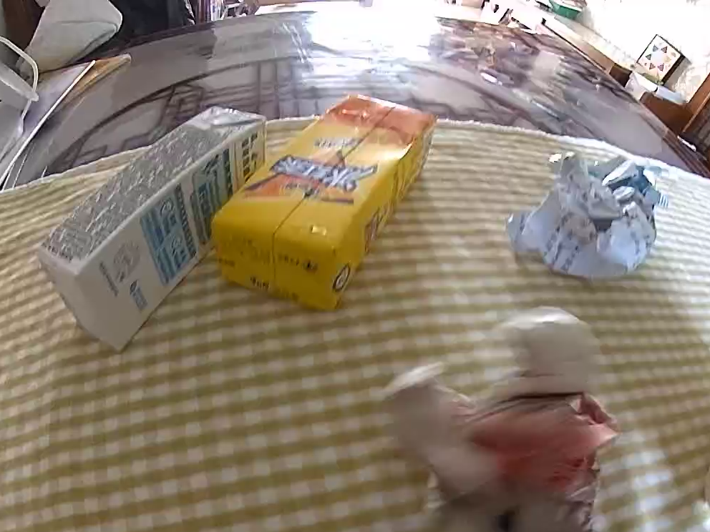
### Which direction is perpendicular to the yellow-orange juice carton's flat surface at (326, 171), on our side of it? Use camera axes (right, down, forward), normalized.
[0.08, -0.70, -0.71]

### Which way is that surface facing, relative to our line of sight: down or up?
up

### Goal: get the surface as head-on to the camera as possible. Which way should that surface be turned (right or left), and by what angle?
turn it 5° left

